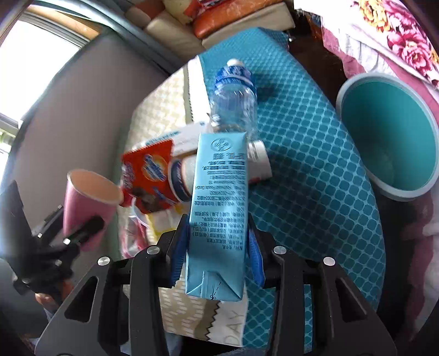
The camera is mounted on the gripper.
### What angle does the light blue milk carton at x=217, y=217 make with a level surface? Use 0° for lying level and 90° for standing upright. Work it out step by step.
Ends: lower x=216, y=301; upper x=218, y=131
Axis, upper to lower (right, down, forward): [-0.01, 0.96, -0.29]
Up: [-0.55, -0.27, -0.79]
Result: 2 degrees

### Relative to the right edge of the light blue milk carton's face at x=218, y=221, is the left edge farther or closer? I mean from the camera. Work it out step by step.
Normal (right, down, forward): [-0.18, -0.28, -0.94]
Result: farther

